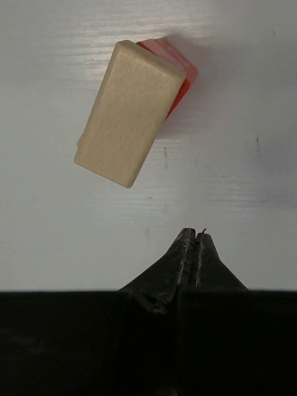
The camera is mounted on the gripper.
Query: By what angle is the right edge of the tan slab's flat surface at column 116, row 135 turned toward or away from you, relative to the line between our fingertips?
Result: 1° toward me
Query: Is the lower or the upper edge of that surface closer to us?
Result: the upper edge
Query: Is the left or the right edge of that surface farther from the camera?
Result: the left edge
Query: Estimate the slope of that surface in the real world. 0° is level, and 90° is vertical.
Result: 1°
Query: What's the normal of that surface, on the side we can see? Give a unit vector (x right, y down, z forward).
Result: x=-0.19, y=0.48, z=-0.86
